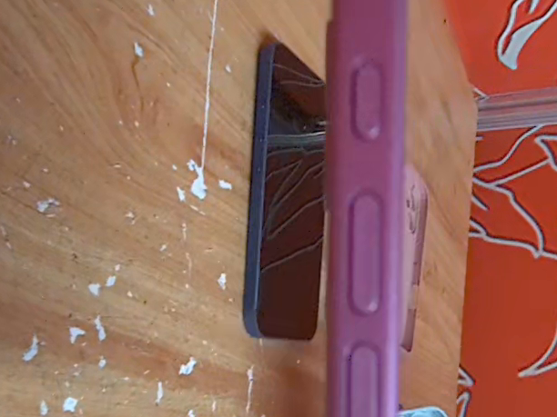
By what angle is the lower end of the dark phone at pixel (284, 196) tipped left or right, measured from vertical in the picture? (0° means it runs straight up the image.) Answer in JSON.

{"direction": "left", "degrees": 2}

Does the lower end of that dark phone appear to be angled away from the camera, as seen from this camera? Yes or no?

No.

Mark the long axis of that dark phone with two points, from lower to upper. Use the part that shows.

(279, 339) and (290, 43)

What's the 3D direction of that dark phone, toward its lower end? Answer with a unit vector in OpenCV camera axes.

x=-0.05, y=0.99, z=-0.16

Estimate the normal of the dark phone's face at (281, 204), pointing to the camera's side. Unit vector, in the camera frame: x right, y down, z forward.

x=0.86, y=-0.04, z=-0.51

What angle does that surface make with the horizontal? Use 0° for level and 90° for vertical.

1°.

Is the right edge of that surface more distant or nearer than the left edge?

More distant.

